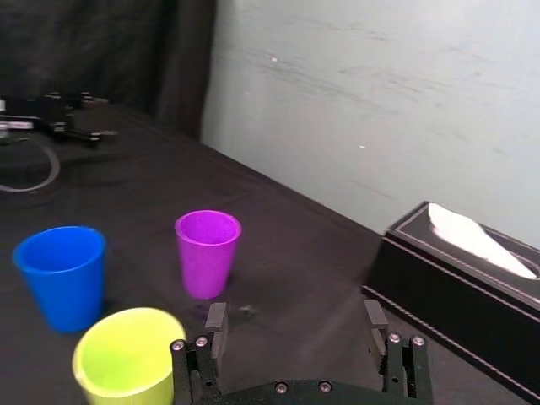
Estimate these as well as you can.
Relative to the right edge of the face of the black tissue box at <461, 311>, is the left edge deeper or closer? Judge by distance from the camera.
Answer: deeper
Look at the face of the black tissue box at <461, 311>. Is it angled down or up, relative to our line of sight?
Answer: down
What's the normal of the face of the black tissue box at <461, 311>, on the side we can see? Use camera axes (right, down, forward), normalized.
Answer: x=-0.67, y=0.26, z=-0.69
